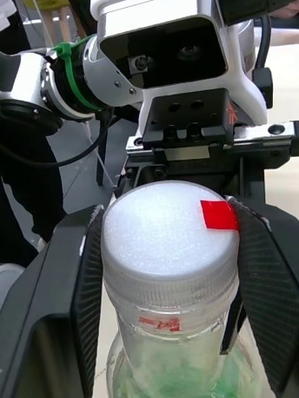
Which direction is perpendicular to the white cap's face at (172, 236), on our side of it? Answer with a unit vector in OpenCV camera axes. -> (-0.06, -0.72, -0.69)
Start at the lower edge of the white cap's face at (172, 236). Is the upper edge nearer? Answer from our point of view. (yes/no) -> no
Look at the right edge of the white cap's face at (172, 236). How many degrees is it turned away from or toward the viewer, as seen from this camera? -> 1 deg toward
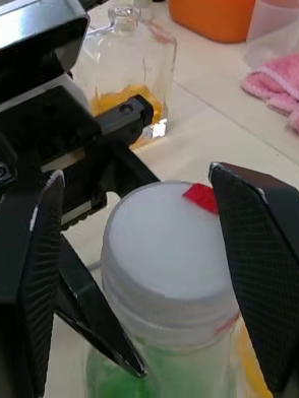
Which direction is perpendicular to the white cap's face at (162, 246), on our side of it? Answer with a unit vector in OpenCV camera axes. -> (0.09, -0.61, -0.79)
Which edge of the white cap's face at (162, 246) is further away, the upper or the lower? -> upper
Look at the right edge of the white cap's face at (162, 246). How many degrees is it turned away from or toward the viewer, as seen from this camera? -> 8 deg away
